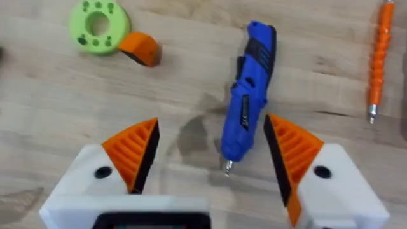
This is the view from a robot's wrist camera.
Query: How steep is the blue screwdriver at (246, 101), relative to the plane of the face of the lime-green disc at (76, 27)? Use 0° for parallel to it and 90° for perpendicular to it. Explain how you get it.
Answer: Ends: upper (267, 23); lower (226, 175)
Axis, lower to upper (right, down, forward): x=0.27, y=-0.96, z=0.04
Other normal: x=-0.03, y=0.00, z=-1.00
Result: 3 degrees
